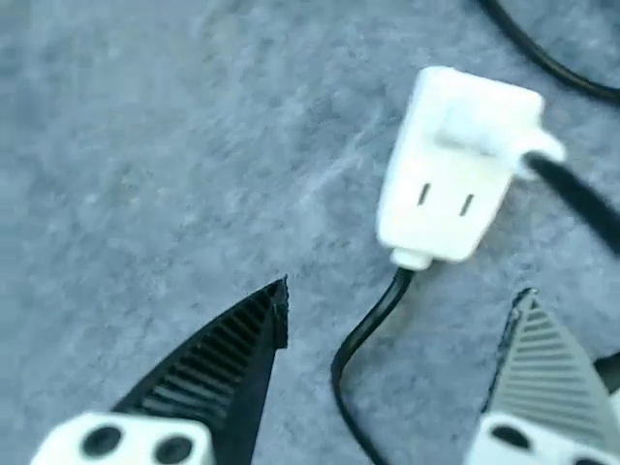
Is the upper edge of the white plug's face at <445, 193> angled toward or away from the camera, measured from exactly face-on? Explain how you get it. Normal (right, down, forward): [-0.15, 0.46, -0.87]
Result: Toward
